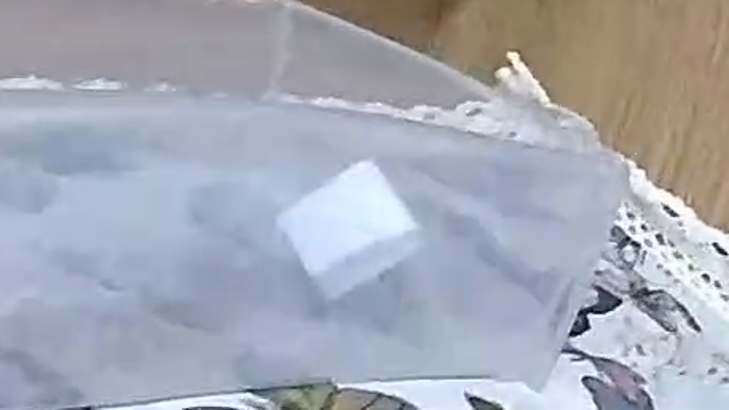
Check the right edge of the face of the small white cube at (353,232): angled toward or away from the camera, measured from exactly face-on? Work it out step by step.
Normal (right, down, forward): x=0.60, y=0.44, z=-0.67
Result: away from the camera
